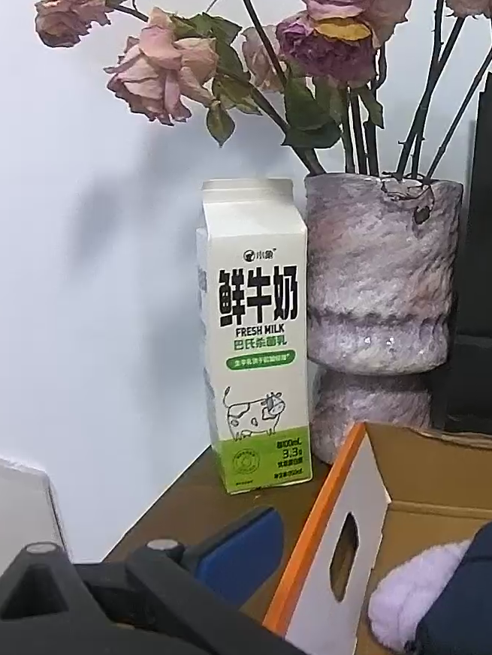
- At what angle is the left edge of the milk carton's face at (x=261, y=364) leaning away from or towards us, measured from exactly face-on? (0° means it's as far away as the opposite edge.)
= Towards by 13°.
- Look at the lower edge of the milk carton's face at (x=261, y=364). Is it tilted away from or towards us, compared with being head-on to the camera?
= Away.
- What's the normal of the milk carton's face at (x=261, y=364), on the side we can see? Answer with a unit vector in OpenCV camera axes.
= (0.19, 0.23, -0.95)
